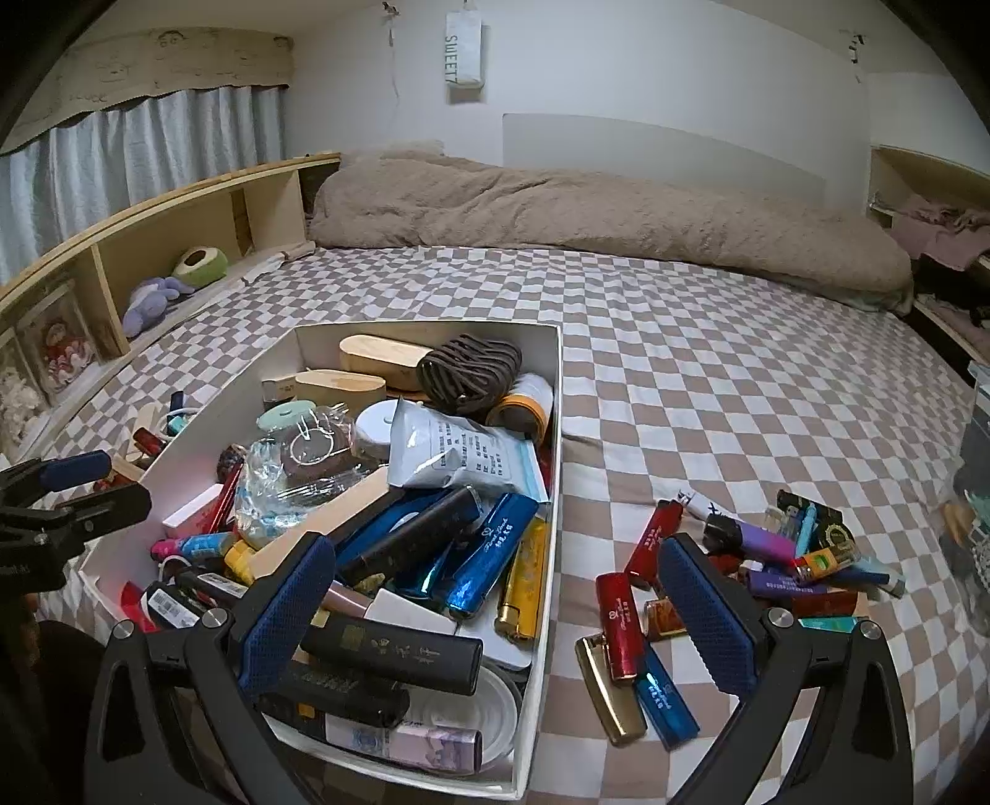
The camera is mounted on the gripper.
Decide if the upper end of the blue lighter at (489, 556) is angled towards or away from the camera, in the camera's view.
away from the camera
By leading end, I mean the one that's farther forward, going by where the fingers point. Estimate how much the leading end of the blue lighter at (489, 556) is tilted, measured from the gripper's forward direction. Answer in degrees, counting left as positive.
-25
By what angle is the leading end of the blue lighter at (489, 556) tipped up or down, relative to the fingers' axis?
20° up
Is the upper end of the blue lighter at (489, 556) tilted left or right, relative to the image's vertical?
right
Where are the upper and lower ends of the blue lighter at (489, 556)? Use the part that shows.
(523, 494) and (454, 617)
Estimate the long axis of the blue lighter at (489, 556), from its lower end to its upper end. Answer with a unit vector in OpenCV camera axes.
[0.40, -0.48, 0.78]
